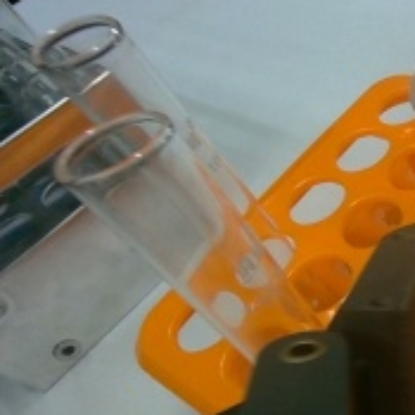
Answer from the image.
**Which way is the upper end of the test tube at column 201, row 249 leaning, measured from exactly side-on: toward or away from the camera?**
toward

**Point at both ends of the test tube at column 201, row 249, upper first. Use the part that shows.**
column 91, row 130 and column 292, row 349

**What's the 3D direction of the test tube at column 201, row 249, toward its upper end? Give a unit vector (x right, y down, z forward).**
x=-0.50, y=-0.70, z=-0.51

